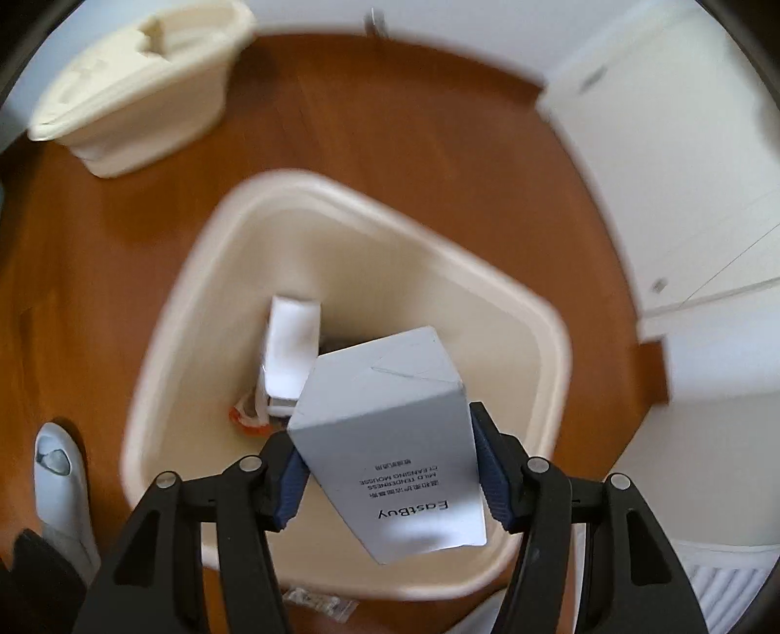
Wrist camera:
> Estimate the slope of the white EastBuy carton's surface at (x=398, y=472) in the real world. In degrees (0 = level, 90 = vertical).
30°
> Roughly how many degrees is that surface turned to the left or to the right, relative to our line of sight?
5° to the right
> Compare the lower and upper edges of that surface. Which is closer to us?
the upper edge
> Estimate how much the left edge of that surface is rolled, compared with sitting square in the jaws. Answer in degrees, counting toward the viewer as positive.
1
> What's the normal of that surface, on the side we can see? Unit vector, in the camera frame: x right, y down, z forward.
[0.04, 0.21, -0.98]
